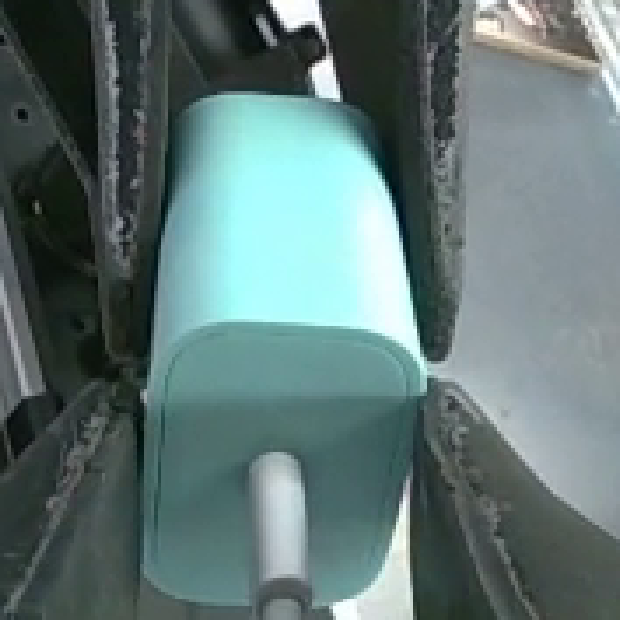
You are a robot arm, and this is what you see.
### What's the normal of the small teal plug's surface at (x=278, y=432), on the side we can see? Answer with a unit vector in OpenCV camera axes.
[0.06, 0.52, -0.85]

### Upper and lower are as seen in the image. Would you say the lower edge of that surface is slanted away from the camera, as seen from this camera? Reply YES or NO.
YES

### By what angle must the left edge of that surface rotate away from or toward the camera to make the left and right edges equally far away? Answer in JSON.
{"turn": "away", "degrees": 3}

